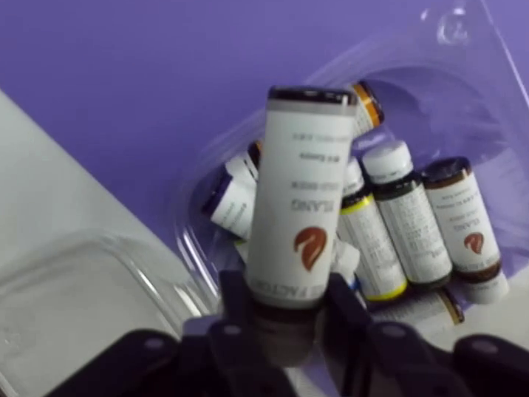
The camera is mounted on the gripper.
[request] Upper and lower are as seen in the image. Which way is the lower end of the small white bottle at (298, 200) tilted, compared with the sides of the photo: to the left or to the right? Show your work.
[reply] Ends: lower (276, 307); upper (321, 87)
Result: To the left.
